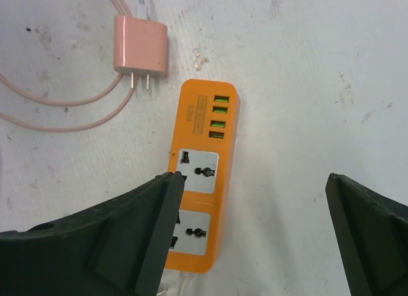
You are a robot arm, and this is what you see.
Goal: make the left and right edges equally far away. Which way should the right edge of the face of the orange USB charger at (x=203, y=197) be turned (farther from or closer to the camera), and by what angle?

0°.

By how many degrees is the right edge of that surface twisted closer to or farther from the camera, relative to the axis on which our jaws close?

11° farther.

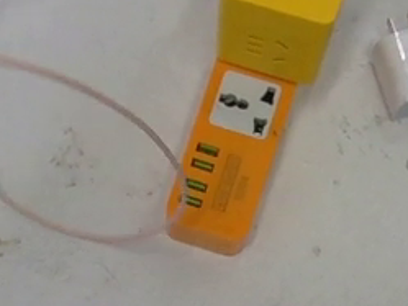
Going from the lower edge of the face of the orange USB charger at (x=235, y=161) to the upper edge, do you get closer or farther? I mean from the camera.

Farther.

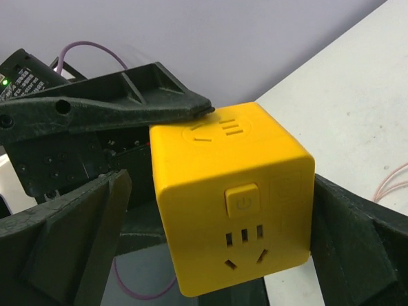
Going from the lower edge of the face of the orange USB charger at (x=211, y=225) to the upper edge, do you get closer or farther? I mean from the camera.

Closer.

